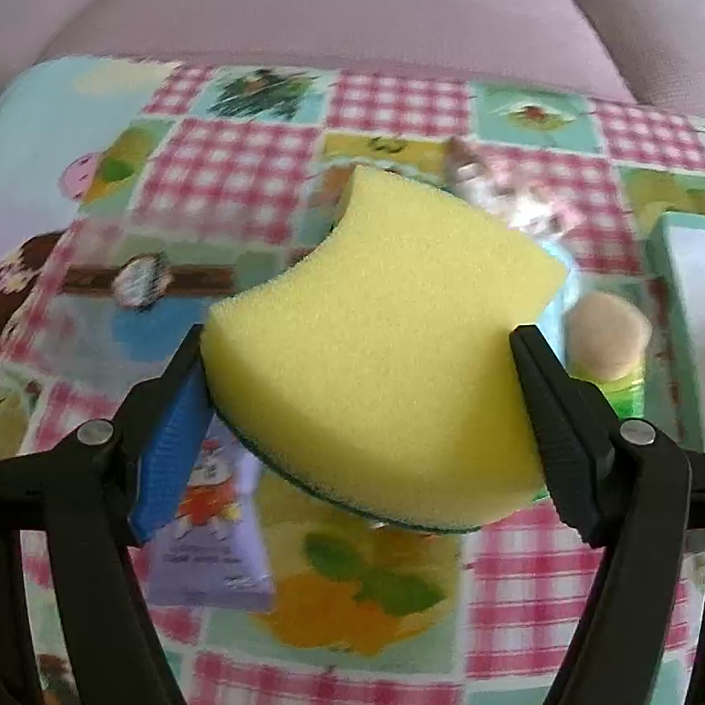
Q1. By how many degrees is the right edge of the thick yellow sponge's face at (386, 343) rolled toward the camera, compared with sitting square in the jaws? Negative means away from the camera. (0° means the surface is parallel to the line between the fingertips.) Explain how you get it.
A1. Normal (right, down, forward): [0.19, -0.49, -0.85]
Line between the fingertips: [1.00, 0.00, 0.00]
Result: -11

